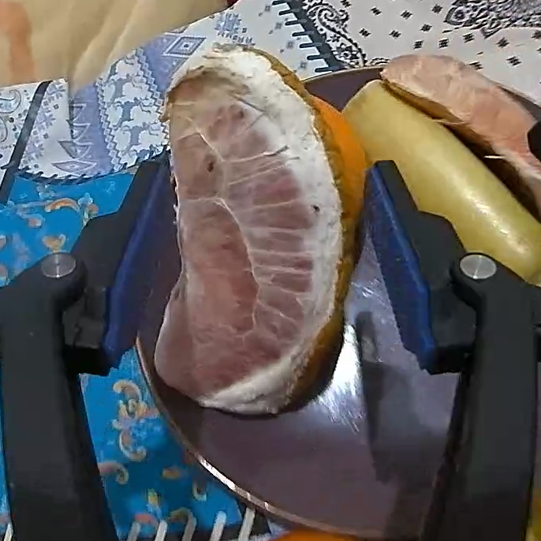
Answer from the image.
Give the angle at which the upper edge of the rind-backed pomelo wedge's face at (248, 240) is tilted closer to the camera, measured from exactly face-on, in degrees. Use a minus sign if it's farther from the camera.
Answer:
16
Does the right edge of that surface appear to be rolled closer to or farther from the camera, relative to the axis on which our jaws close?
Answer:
Closer
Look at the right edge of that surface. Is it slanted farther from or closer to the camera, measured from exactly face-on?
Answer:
Closer
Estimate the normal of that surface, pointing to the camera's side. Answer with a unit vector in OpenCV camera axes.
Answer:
[-0.32, 0.32, -0.89]
